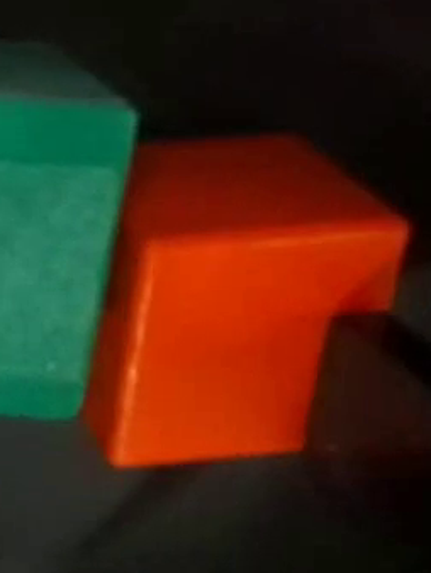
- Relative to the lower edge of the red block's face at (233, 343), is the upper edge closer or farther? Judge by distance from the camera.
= closer
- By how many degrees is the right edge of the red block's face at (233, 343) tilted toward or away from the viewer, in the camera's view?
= away by 27 degrees
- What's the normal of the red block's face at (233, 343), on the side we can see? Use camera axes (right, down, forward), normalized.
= (0.40, 0.37, -0.84)
